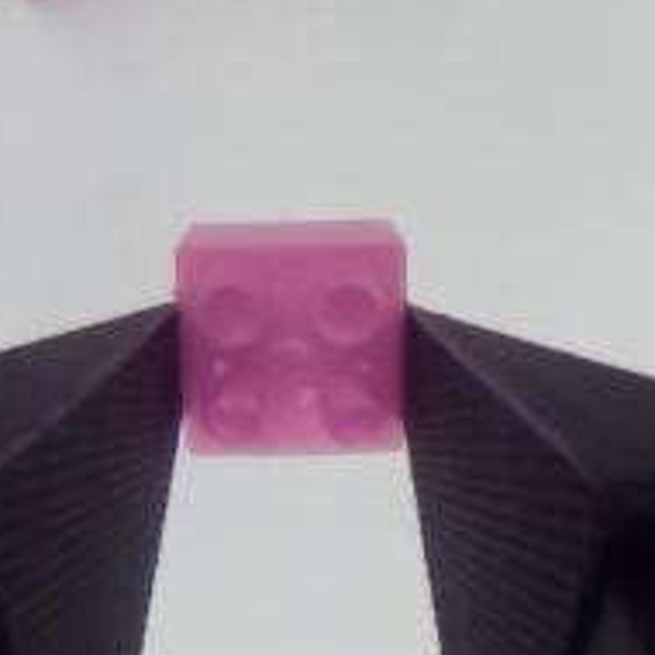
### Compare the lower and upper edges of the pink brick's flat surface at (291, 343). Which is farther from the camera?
the lower edge

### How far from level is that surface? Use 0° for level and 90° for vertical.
15 degrees

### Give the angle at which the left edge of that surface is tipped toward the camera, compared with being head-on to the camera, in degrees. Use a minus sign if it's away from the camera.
1

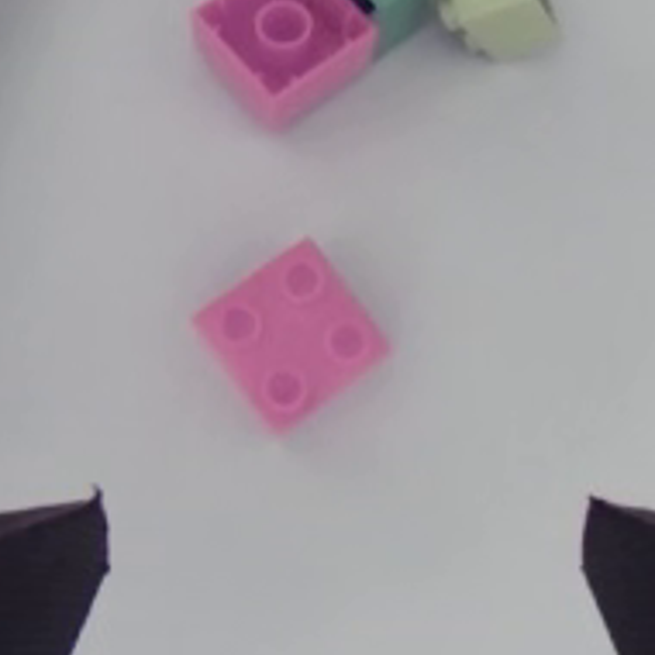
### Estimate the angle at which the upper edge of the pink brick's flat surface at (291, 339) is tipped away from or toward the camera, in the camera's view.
away from the camera by 7 degrees

